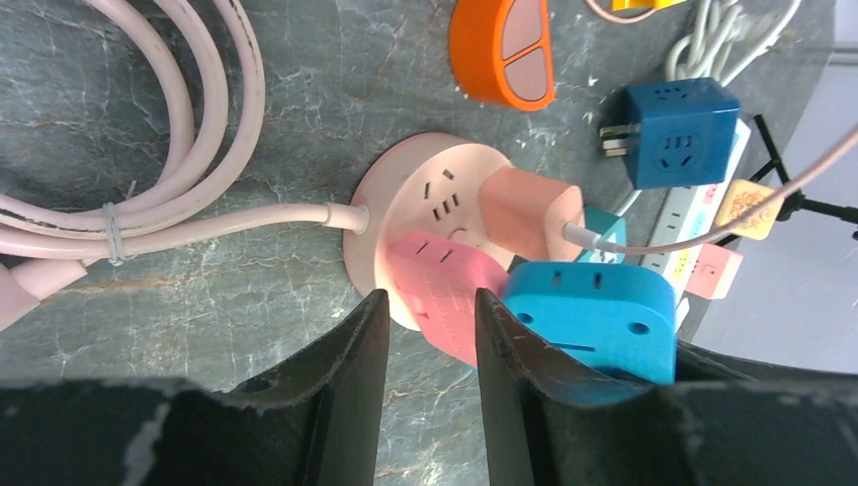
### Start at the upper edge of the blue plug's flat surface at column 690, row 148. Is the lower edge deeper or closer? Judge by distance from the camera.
Deeper

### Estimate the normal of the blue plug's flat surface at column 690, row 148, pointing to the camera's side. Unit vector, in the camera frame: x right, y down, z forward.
[-0.22, 0.56, -0.80]

